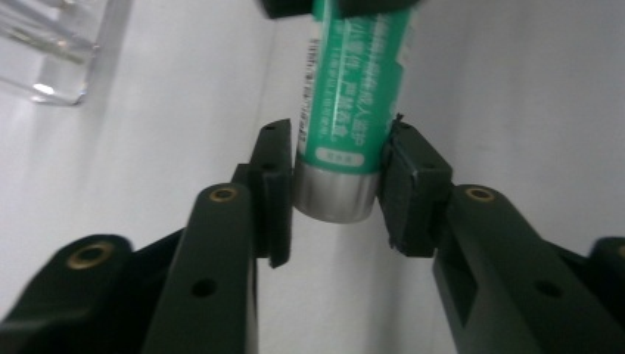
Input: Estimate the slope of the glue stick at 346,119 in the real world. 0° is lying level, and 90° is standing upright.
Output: 25°
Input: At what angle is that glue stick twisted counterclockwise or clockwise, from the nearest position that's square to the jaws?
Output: clockwise by 7°
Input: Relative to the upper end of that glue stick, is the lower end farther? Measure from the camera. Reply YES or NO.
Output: YES
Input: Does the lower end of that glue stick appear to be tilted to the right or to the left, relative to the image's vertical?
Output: to the left
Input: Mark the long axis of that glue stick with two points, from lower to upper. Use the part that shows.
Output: 330,221 and 364,3
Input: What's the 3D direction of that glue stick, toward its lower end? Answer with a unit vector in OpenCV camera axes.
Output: [-0.12, 0.94, 0.33]
